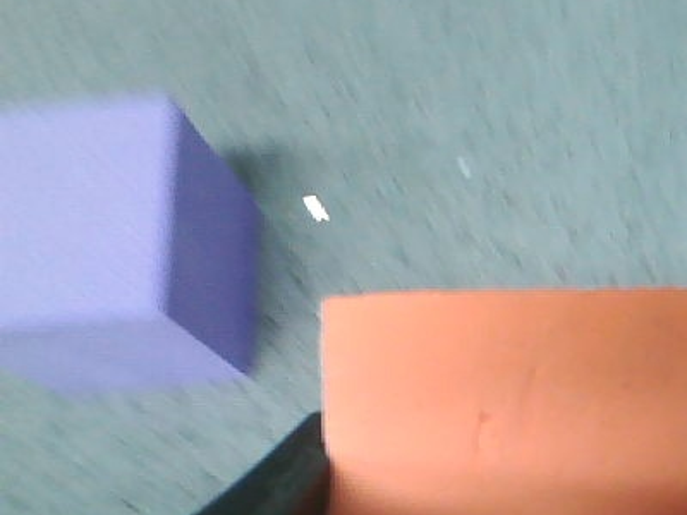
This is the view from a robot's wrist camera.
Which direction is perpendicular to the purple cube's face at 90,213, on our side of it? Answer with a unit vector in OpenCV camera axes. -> x=-0.28, y=-0.37, z=-0.89
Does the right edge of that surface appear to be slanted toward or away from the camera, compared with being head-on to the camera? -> toward
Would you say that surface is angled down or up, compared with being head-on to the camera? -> up
